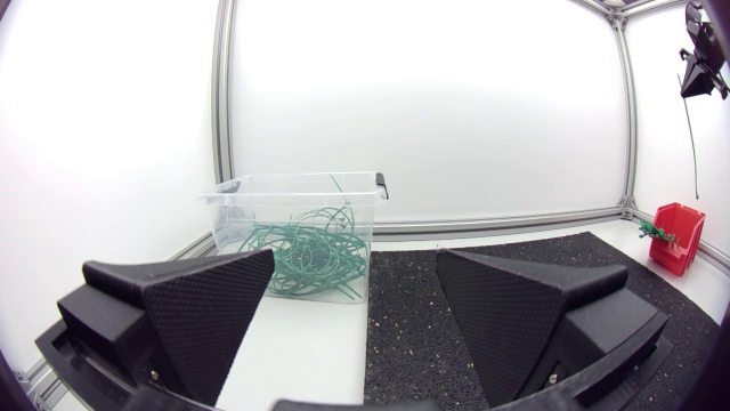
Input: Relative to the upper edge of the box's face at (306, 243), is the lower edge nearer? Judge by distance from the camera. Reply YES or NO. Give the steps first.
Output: Normal (right, down, forward): x=-0.05, y=0.39, z=-0.92
Result: NO
